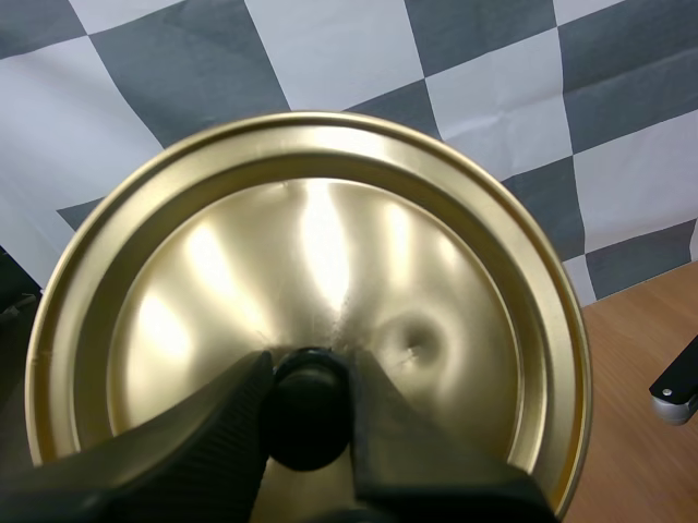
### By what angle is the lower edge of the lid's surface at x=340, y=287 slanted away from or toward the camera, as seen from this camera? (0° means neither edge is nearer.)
0°

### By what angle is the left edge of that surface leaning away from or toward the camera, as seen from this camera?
away by 3°

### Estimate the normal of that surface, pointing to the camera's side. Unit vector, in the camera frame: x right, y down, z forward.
(-0.03, -0.07, -1.00)

